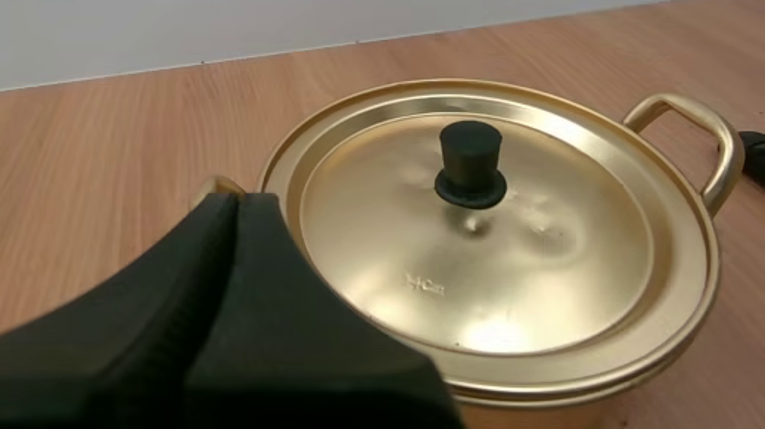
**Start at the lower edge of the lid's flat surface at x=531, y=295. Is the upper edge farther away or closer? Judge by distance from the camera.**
farther away

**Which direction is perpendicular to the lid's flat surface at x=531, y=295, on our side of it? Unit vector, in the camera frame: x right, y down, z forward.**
[0.02, -0.76, -0.65]

